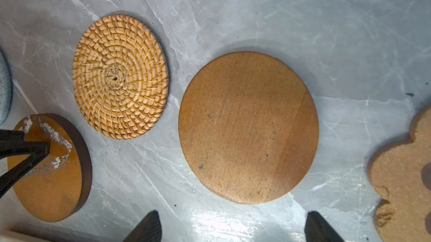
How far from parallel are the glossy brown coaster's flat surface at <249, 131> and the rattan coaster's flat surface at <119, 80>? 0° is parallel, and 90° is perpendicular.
1°
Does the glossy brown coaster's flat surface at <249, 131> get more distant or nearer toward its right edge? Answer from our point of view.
Nearer
